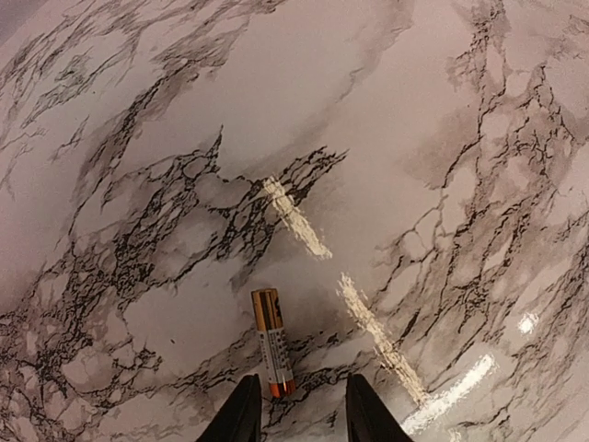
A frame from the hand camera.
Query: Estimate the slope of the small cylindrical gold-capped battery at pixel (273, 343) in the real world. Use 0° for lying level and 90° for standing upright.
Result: 5°
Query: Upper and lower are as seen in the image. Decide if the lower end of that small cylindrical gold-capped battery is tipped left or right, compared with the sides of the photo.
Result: right
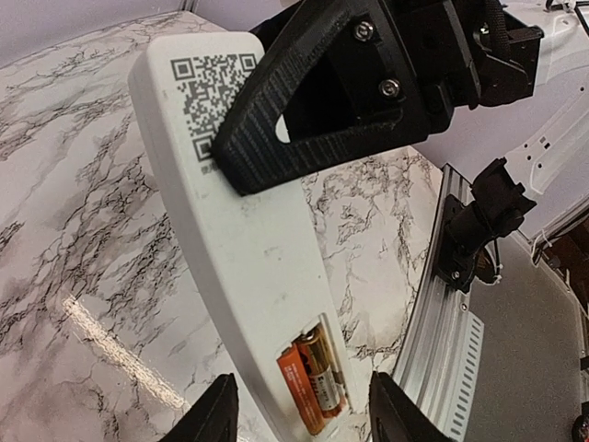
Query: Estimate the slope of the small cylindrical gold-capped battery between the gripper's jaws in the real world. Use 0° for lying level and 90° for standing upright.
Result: 37°
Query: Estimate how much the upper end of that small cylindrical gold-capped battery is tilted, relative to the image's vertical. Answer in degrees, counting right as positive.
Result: -18
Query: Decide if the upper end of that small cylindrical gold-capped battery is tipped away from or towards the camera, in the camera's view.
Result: towards
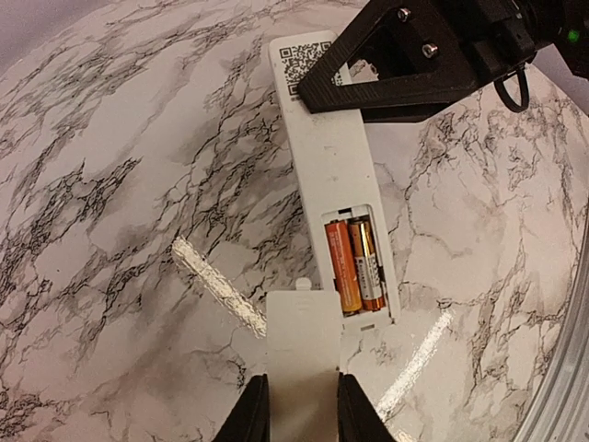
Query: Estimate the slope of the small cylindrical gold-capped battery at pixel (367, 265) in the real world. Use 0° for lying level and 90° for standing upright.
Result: 24°
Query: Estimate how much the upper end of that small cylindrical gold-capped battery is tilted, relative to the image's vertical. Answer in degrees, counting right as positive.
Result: -11
